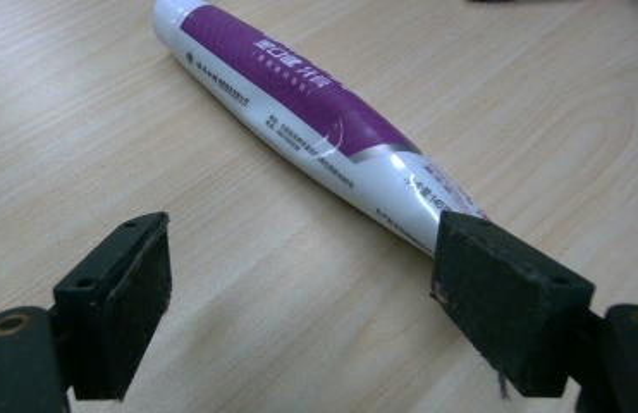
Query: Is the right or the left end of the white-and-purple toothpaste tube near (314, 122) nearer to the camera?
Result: The right end.
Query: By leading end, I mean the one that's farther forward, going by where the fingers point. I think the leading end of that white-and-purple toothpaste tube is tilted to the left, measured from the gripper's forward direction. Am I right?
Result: Yep.
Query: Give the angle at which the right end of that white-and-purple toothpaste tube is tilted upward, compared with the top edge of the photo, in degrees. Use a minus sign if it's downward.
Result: -37
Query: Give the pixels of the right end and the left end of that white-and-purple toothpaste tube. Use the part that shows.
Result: (463, 237) and (157, 3)
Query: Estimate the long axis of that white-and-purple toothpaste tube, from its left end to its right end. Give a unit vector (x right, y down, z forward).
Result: (0.72, 0.64, -0.27)
